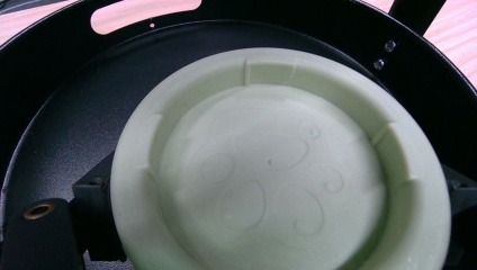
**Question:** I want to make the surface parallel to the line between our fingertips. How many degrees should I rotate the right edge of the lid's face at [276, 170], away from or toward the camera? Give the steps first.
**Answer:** Normal (right, down, forward): (0.01, -0.52, -0.85)
Line between the fingertips: (1.00, 0.00, 0.00)
Result: Turn it toward the camera by 1 deg

